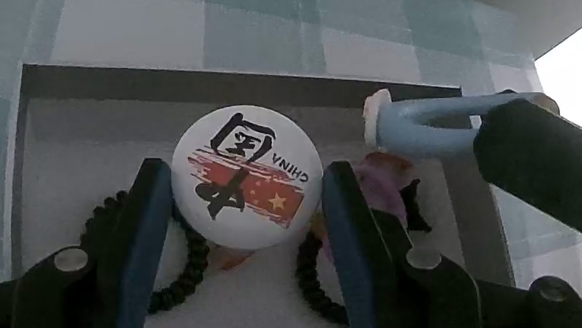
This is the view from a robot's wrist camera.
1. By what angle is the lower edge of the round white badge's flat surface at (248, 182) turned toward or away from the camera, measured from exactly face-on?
toward the camera by 16°
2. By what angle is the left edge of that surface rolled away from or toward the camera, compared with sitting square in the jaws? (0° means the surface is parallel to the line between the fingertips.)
toward the camera by 3°
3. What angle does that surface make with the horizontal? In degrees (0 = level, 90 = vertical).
17°
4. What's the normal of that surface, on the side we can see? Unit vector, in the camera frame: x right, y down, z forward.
(0.16, -0.32, -0.94)
